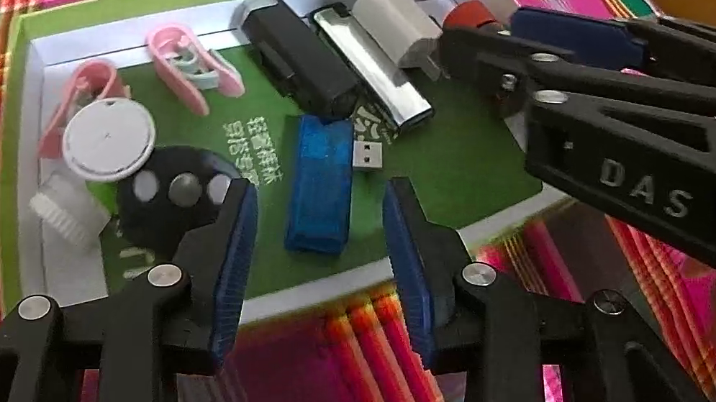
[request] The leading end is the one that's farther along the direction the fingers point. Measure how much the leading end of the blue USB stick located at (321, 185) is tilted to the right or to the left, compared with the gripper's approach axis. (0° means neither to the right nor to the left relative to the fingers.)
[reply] 7° right.
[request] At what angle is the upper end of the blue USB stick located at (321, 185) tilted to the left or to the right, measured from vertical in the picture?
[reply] 6° right.
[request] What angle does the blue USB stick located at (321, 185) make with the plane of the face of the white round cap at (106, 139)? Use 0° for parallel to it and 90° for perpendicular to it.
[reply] 1°.
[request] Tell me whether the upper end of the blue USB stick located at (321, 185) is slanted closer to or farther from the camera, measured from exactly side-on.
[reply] Farther.
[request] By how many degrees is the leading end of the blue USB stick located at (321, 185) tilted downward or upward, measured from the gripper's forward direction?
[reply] 33° up.
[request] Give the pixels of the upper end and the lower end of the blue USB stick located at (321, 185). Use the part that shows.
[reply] (328, 117) and (313, 253)
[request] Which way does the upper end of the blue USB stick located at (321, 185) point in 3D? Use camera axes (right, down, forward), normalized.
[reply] [0.05, -0.90, 0.43]
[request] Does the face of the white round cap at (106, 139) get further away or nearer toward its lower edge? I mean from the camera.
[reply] Nearer.
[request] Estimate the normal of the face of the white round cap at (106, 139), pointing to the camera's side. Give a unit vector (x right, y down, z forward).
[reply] [0.20, -0.42, -0.89]
